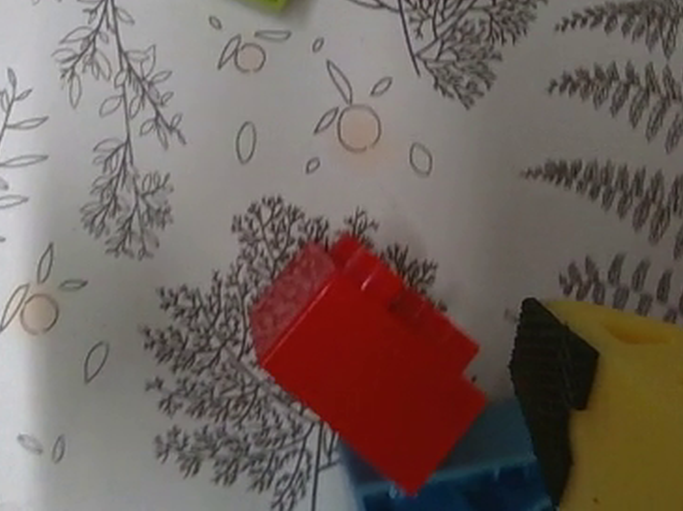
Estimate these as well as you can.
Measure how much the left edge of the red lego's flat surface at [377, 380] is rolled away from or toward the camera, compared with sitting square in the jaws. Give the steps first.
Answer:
Normal (right, down, forward): x=0.12, y=0.20, z=-0.97
Line between the fingertips: x=0.99, y=-0.03, z=0.13
Result: 1° away.
